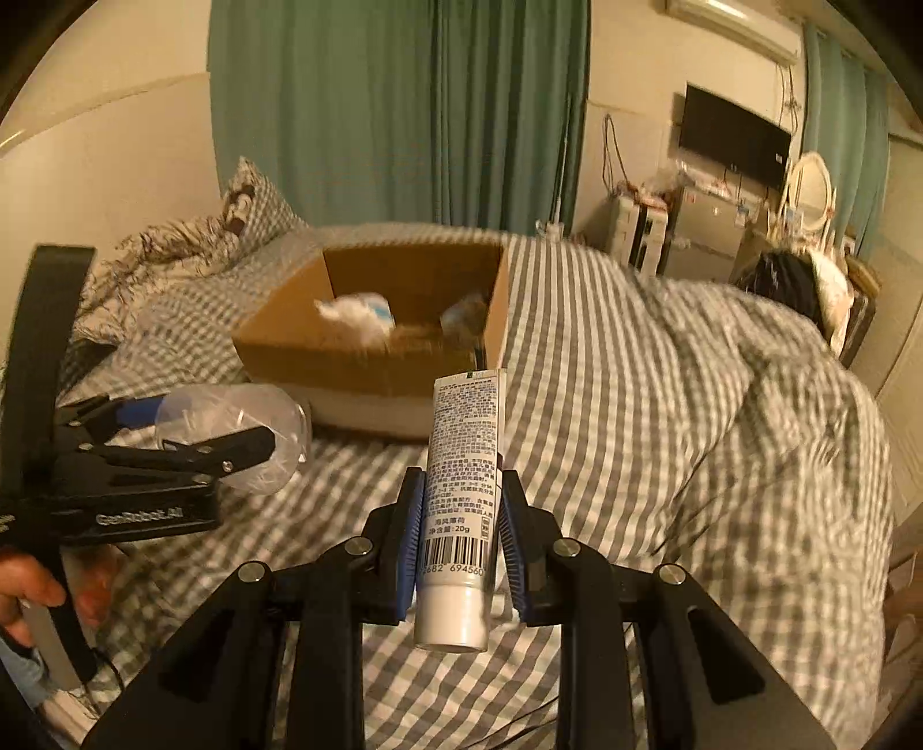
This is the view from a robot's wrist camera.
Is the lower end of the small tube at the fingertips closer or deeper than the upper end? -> Closer
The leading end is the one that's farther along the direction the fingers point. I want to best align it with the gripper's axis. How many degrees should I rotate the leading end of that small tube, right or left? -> Turn it 5 deg left
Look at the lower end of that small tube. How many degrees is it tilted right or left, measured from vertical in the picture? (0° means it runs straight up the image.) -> 5 deg left
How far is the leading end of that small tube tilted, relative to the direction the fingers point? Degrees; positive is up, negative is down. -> 31
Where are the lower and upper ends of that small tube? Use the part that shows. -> 448,652 and 473,367
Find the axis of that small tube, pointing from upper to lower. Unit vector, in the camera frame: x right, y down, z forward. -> (-0.08, 0.69, -0.72)
